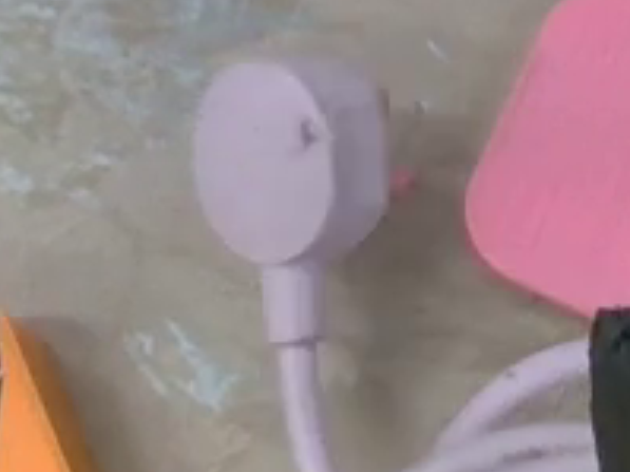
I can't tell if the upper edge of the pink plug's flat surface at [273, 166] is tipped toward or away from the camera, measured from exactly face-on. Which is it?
away
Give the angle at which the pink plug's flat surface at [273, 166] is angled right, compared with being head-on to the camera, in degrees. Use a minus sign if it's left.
-38
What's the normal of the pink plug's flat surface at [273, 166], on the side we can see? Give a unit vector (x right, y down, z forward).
(-0.58, -0.09, -0.81)
